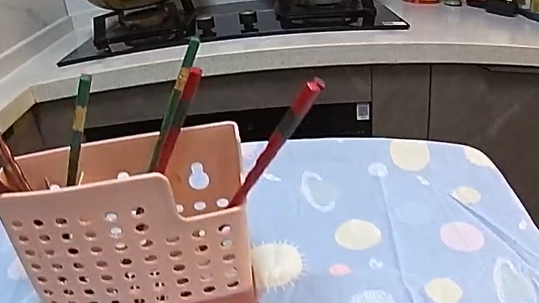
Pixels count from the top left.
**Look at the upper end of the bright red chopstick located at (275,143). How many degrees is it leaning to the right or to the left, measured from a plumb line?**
30 deg to the right

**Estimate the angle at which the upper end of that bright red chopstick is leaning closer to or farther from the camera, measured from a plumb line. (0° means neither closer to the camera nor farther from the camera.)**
21 deg closer to the camera

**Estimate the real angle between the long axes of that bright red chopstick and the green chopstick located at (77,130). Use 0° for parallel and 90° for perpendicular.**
7 deg

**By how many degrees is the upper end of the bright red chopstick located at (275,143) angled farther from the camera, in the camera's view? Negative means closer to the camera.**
-41

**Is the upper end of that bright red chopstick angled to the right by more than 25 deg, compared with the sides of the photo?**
Yes

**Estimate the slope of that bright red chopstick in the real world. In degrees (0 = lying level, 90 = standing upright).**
55 deg

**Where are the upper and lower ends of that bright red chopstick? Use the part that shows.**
(320,78) and (230,209)

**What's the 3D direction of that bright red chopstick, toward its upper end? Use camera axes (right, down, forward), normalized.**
x=0.43, y=-0.62, z=-0.66

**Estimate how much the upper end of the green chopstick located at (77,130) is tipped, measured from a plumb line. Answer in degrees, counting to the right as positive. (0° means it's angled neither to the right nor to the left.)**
20

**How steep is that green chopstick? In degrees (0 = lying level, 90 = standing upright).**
61 deg

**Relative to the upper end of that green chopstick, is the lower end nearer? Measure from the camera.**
No

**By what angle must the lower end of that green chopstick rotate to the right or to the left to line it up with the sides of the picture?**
Turn it 8 deg to the right

